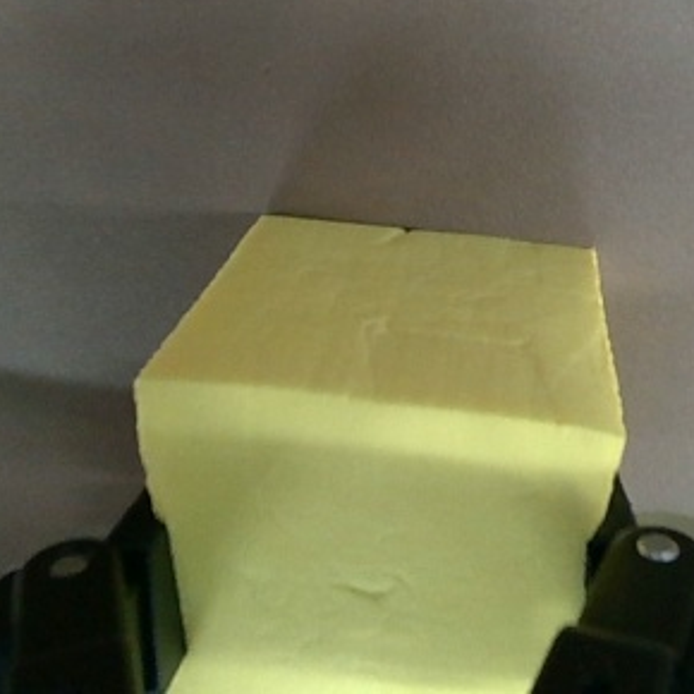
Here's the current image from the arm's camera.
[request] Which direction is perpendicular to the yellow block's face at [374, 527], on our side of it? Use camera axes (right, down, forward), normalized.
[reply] (-0.17, 0.50, -0.85)
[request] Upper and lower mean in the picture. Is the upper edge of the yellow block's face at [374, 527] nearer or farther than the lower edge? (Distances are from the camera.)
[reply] nearer
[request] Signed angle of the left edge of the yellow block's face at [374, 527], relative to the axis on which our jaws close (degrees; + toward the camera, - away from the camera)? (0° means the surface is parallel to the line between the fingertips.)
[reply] -4
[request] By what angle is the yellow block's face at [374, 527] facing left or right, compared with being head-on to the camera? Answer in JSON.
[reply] {"direction": "left", "degrees": 10}
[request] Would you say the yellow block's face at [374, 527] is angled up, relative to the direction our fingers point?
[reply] no
